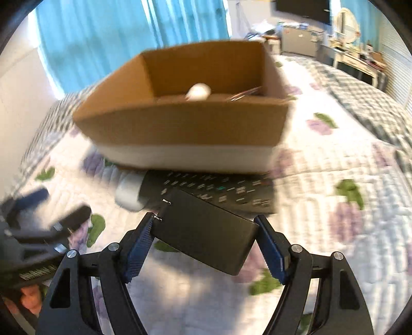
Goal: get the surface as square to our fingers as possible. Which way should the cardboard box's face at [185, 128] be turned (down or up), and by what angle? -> Turn it up by 43°.
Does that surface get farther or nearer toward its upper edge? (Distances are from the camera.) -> Nearer.
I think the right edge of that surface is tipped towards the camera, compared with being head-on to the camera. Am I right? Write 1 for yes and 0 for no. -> 1
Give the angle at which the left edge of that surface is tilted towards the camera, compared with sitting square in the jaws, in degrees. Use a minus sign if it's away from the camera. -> -9
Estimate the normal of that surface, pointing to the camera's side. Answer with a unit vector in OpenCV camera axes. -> (-0.15, 0.82, -0.55)
